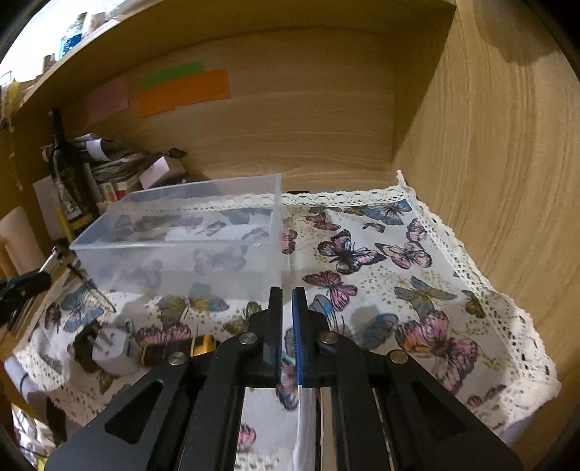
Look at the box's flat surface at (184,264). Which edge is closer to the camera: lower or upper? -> upper
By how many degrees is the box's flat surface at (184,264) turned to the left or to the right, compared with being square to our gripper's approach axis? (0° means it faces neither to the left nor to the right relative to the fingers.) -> 0°
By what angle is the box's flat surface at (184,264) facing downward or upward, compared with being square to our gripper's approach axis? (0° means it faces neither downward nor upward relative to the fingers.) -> down by 22°
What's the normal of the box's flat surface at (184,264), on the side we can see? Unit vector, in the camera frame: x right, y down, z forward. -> (0.01, 0.58, -0.82)
